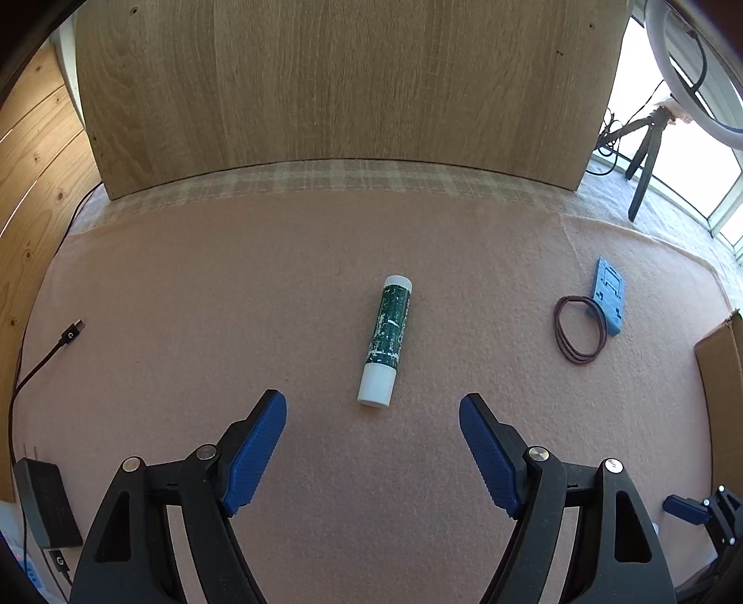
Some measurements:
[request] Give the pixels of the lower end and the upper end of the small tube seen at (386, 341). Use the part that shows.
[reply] (373, 406) and (399, 275)
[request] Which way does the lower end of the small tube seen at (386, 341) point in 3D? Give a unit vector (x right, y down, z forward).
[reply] [-0.20, 0.85, -0.49]
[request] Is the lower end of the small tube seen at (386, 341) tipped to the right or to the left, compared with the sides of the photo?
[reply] left
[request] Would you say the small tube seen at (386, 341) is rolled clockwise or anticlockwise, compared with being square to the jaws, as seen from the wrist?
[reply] clockwise
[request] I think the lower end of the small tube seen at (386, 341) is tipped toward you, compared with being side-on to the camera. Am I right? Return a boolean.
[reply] true
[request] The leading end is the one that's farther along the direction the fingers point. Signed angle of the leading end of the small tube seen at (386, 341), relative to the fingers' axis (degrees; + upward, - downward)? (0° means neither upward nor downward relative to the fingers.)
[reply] 48
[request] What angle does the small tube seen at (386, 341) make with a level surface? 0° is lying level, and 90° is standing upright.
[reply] 0 degrees
